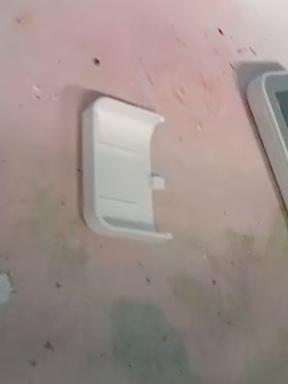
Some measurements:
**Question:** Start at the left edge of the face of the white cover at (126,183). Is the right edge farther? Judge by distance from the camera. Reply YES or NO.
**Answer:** YES

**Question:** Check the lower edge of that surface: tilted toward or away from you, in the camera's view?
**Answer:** toward

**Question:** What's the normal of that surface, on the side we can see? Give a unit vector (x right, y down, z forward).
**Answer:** (0.66, -0.27, -0.70)

